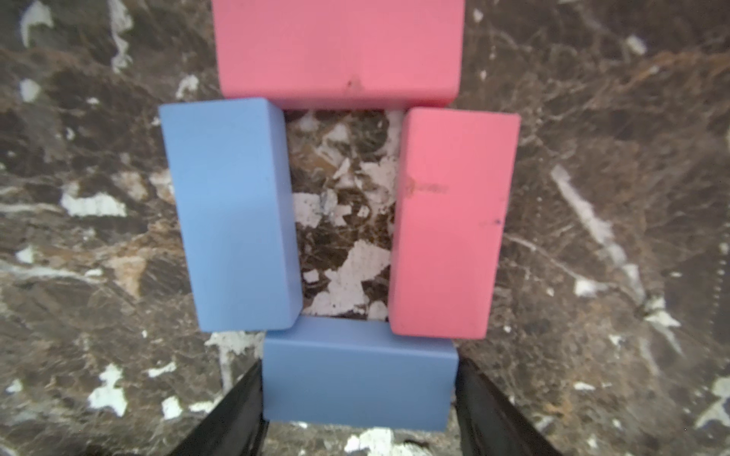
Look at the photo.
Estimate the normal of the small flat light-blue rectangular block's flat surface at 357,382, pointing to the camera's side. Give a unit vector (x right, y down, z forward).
[-0.01, 0.20, -0.98]
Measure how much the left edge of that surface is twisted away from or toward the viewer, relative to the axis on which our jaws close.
Away by 1 degree
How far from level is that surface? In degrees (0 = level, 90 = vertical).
1 degree
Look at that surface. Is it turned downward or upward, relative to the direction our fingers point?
Up
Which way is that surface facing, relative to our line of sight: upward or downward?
Down
